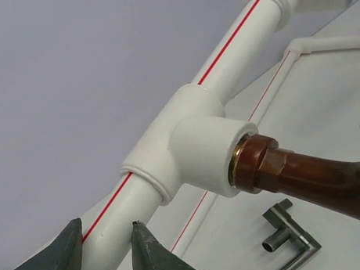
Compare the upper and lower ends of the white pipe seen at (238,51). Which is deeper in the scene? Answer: The upper end
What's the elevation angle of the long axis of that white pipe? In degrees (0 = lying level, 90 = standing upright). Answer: 3°
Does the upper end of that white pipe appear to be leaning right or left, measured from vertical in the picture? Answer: Right
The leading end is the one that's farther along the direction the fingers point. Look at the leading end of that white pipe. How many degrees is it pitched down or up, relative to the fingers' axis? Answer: Up by 19°
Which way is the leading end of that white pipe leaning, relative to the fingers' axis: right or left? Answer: Right
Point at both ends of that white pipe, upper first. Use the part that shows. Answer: (274,2) and (207,92)
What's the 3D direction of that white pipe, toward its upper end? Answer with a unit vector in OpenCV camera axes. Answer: x=0.50, y=-0.69, z=0.53
